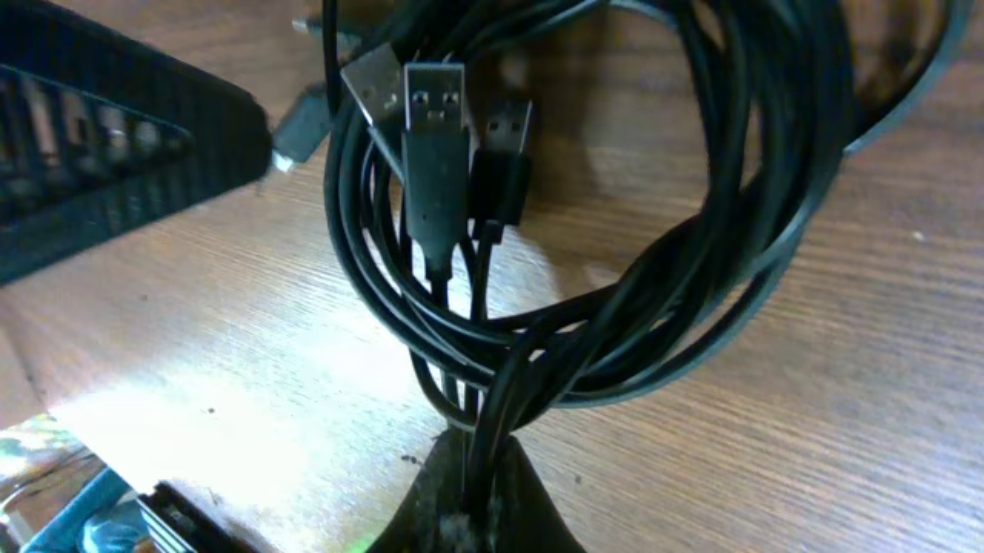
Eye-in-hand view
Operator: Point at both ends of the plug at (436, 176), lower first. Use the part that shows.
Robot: (438, 280) and (435, 63)
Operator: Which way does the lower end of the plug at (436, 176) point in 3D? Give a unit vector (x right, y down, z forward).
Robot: x=-0.03, y=0.92, z=0.38
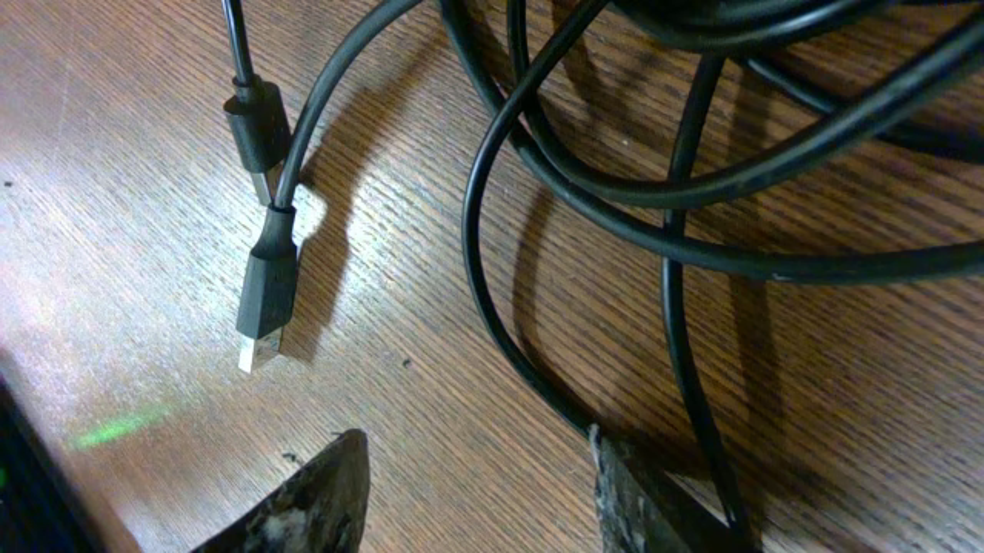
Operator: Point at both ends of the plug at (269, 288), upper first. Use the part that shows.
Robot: (284, 206) and (253, 373)
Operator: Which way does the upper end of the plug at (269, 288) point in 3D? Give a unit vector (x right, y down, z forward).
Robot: x=0.32, y=-0.89, z=-0.34
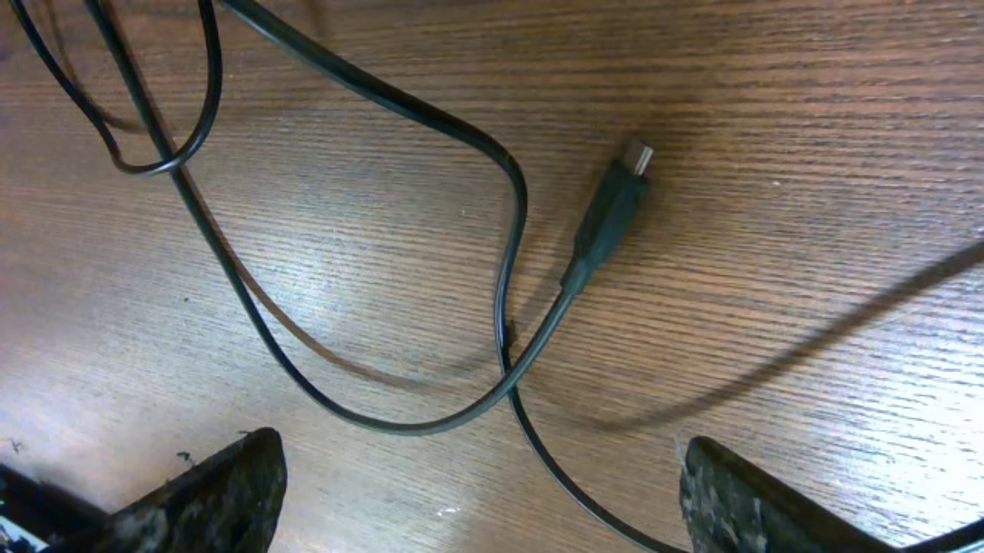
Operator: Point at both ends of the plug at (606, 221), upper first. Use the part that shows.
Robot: (645, 144) and (569, 293)
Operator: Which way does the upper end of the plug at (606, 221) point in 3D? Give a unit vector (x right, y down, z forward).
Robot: x=0.35, y=-0.83, z=-0.43
